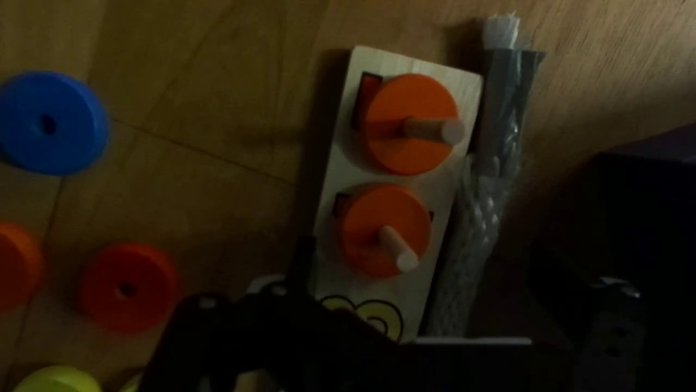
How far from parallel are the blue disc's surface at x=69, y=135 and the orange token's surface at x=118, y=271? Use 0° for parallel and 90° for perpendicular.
2 deg
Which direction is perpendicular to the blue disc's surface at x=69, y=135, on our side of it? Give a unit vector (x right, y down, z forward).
[0.10, 0.20, -0.97]
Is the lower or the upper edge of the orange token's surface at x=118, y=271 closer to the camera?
upper
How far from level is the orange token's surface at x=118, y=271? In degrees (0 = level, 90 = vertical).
2 deg
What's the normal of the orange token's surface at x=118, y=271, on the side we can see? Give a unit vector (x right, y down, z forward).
[0.10, 0.17, -0.98]
